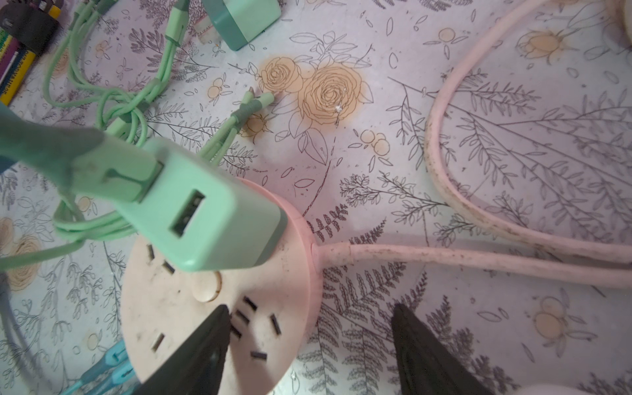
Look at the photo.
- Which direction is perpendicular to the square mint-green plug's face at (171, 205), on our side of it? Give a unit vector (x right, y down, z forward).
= x=-0.11, y=-0.16, z=-0.98
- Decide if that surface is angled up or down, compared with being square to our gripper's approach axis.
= Up
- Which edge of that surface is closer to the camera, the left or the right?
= Right
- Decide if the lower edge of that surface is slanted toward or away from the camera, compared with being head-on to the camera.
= Toward
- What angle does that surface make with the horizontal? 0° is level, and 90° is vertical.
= 6°
